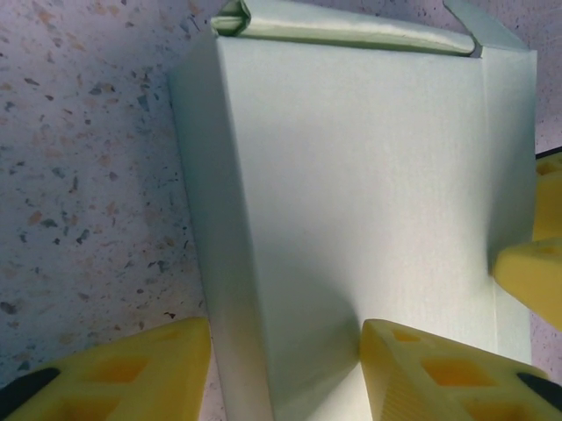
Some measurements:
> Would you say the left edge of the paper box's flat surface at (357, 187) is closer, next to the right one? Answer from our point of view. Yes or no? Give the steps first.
Normal (right, down, forward): x=0.53, y=0.04, z=-0.85
Result: yes
